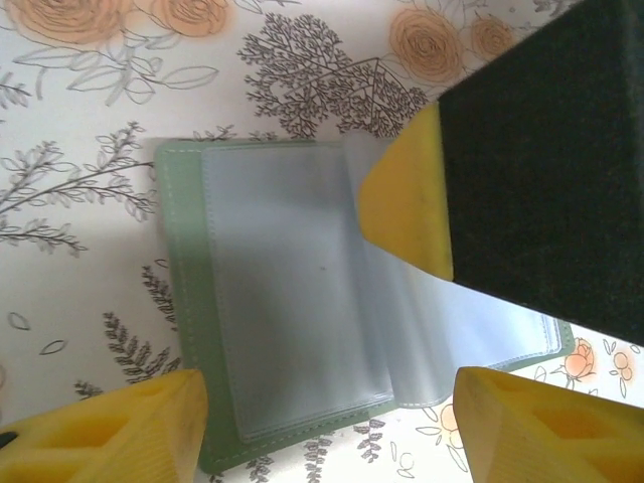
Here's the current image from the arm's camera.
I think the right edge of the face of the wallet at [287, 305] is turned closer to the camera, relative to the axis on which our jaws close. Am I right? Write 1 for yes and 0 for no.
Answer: 0
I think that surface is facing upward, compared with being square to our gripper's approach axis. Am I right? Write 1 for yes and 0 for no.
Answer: 1
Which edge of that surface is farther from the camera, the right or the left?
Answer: right
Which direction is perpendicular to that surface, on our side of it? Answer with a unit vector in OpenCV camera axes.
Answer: (0.29, -0.20, -0.94)
